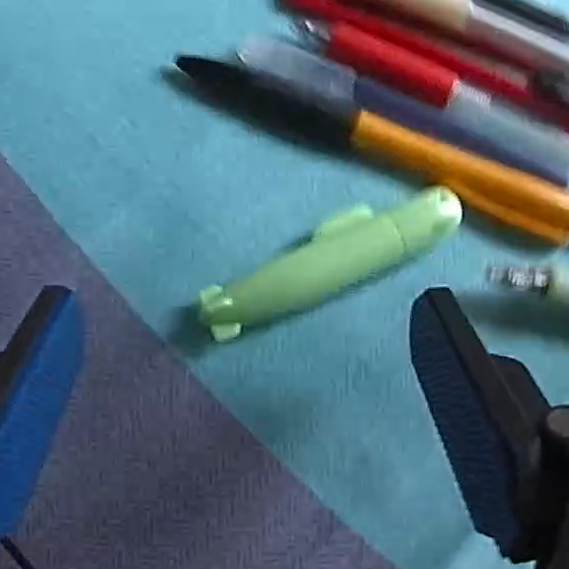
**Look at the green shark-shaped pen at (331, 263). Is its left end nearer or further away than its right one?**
Nearer

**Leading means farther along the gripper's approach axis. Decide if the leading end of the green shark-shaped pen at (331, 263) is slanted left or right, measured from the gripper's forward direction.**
Right

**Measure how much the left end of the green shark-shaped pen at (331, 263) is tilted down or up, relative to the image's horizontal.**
Down by 26 degrees

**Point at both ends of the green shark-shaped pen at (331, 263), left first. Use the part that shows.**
(202, 323) and (458, 198)

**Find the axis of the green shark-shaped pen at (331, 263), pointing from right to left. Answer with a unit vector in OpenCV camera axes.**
(-0.89, 0.43, -0.14)

